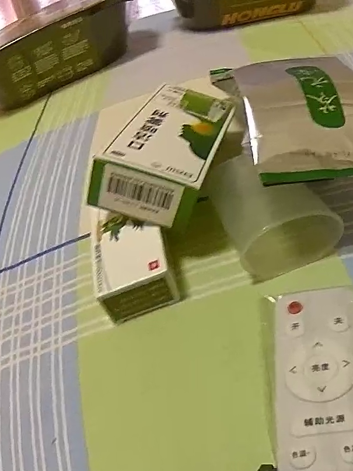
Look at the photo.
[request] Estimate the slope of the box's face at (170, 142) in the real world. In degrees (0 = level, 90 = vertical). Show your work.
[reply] Normal (right, down, forward): [0.20, -0.71, -0.67]
Up: [-0.27, -0.67, -0.69]
Result: 27 degrees
